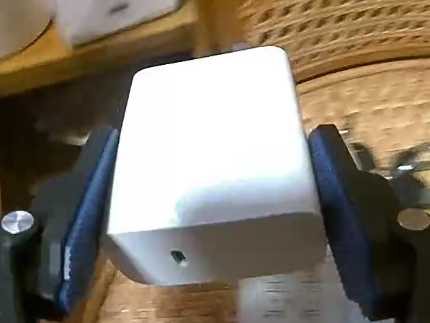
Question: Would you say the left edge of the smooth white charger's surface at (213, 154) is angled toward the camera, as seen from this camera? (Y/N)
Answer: N

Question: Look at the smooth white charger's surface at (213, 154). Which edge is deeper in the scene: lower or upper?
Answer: The upper edge.

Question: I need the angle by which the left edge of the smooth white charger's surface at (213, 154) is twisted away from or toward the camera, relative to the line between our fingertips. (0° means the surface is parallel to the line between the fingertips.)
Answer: 9° away from the camera.

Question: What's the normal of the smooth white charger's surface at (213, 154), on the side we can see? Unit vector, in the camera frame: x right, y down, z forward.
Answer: [-0.14, -0.59, -0.80]

